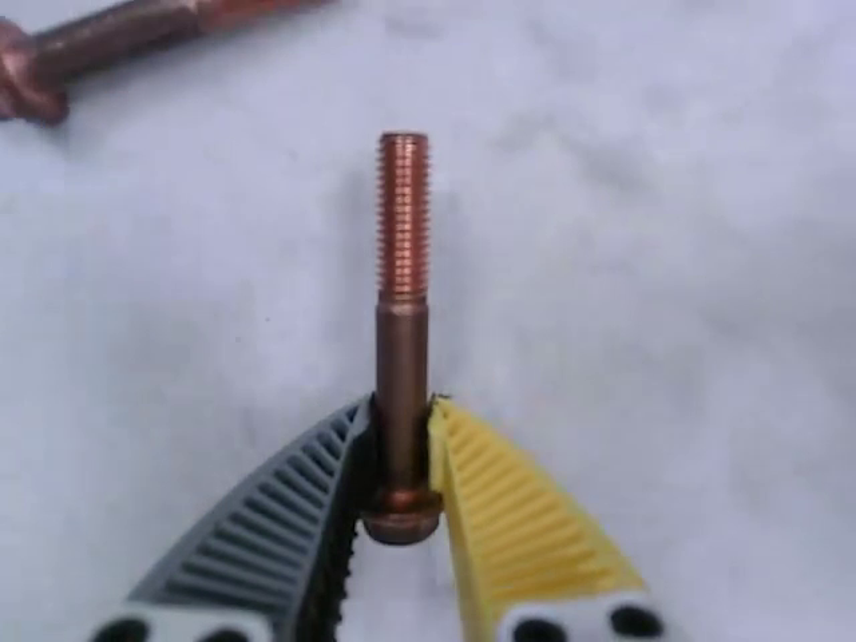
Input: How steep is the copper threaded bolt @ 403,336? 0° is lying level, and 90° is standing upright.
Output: 11 deg
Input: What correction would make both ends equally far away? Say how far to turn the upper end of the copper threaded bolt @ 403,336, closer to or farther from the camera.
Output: Turn it farther from the camera by 14 deg
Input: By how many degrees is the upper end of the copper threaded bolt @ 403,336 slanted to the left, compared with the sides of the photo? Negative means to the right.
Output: 0
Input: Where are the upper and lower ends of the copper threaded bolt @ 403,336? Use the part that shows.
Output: 403,132 and 401,544
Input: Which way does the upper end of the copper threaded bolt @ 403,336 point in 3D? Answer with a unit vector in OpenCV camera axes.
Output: (0.01, -0.98, -0.20)
